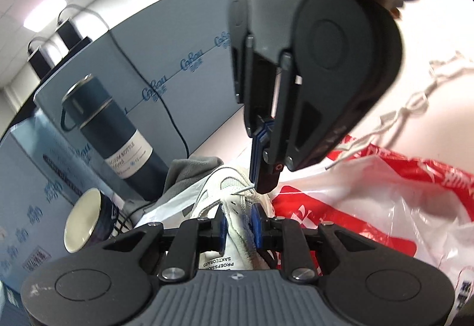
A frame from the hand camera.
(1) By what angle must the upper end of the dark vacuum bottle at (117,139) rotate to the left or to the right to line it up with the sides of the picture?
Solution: turn it to the right by 40°
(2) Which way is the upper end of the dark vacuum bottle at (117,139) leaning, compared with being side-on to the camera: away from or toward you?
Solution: toward me
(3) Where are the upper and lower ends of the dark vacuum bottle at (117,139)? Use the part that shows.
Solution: (74,84) and (164,192)
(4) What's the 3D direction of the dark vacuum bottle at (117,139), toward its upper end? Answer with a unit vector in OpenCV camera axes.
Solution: x=-0.48, y=-0.70, z=-0.53
